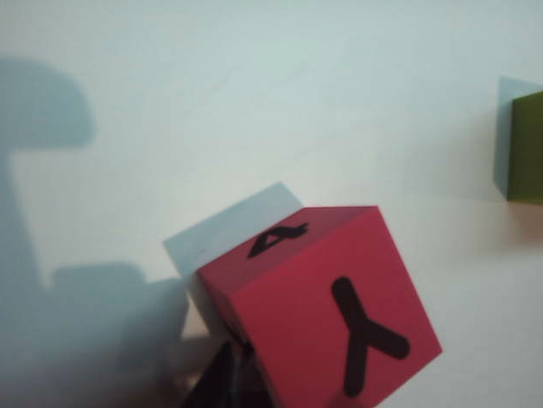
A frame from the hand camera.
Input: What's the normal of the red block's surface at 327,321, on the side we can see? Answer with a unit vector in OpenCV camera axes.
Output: [0.31, -0.02, -0.95]
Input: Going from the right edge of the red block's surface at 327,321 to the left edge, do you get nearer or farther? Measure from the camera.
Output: nearer
